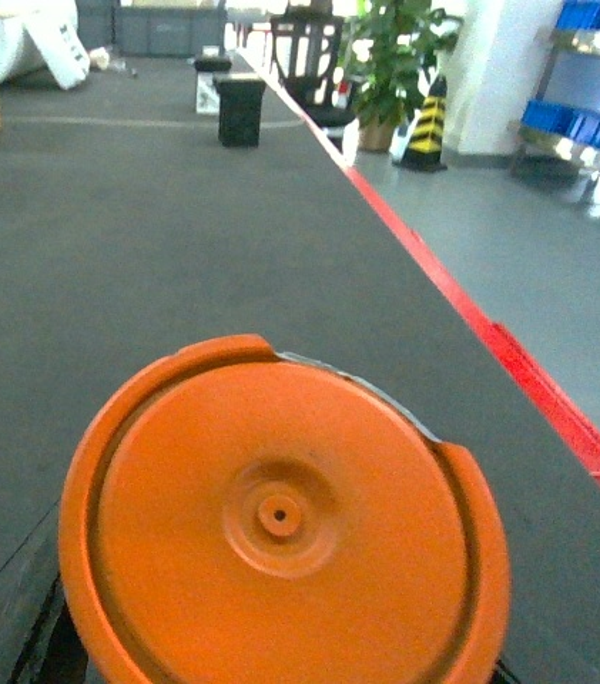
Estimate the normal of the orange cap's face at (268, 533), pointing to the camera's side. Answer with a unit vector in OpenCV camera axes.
x=0.19, y=-0.19, z=-0.96
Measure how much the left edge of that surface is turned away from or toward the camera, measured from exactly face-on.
toward by 8 deg
